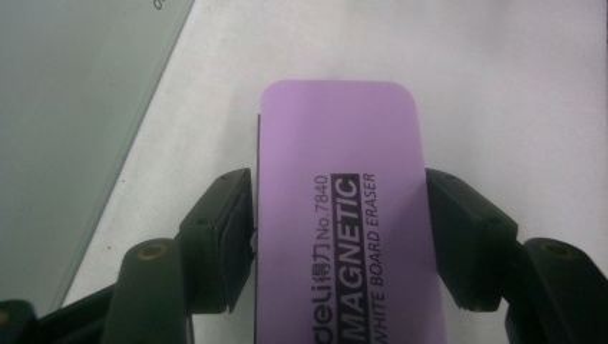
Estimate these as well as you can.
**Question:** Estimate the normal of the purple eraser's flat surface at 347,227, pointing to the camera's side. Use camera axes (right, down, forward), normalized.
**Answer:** x=0.10, y=-0.22, z=-0.97

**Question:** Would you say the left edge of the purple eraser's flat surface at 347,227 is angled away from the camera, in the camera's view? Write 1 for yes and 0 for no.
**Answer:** 0

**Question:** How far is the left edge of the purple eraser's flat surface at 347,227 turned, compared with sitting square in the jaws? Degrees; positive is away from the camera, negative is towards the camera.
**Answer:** -5

